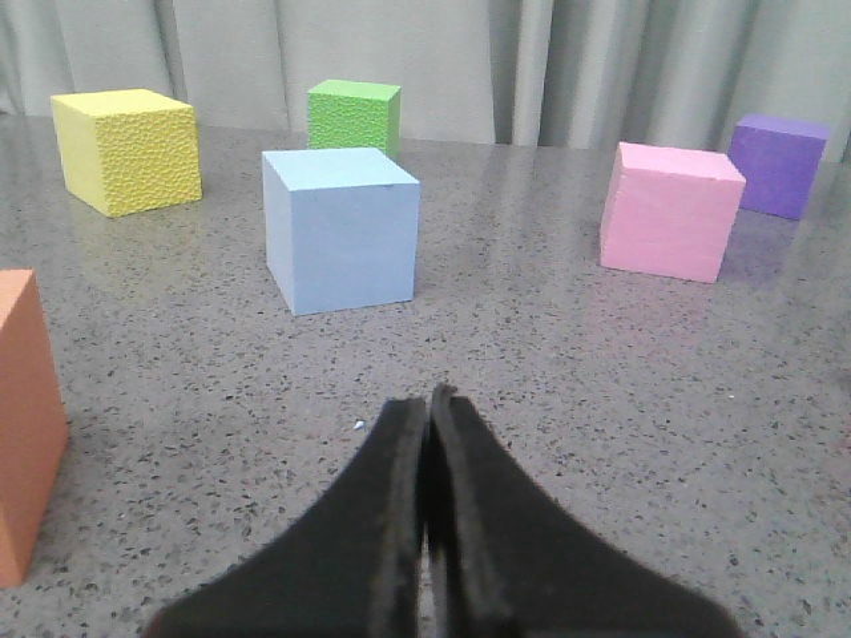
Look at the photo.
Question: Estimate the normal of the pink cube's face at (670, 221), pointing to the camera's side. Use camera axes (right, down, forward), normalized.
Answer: x=-0.24, y=0.46, z=-0.86

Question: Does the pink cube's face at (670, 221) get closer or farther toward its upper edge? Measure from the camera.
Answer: closer

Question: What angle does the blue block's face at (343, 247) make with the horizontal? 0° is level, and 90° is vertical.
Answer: 89 degrees

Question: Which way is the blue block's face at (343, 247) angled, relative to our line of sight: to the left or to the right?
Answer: to the right

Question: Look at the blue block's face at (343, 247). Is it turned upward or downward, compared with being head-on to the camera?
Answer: downward

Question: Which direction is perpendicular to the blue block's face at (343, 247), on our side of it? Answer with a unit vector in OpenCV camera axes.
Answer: x=0.40, y=0.46, z=-0.79

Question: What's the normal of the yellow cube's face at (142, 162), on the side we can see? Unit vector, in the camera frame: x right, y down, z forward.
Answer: x=0.72, y=0.39, z=-0.57

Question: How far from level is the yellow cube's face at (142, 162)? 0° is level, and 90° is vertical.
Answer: 90 degrees

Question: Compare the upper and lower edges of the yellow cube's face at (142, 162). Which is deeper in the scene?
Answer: the lower edge

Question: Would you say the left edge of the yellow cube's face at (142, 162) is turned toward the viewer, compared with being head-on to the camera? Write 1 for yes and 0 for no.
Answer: 1

